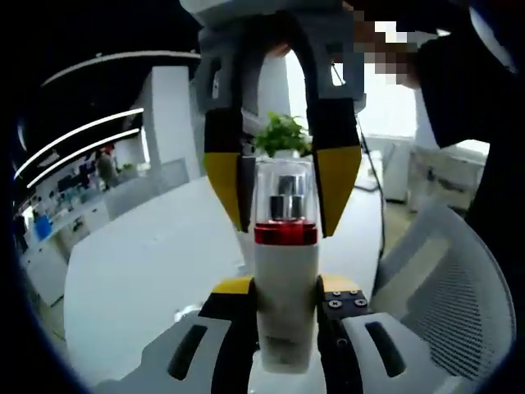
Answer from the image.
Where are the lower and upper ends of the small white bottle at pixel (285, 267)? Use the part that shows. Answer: (288, 373) and (282, 158)
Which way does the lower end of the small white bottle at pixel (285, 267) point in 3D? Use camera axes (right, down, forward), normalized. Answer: (0.02, 0.99, -0.12)
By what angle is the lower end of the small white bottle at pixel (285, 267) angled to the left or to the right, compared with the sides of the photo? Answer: right by 2°
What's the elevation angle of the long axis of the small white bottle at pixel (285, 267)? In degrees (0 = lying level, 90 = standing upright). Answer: 61°
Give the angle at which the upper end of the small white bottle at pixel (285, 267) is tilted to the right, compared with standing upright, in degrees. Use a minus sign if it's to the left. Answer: 7
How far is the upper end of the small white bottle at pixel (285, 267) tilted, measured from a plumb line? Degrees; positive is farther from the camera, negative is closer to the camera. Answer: 29
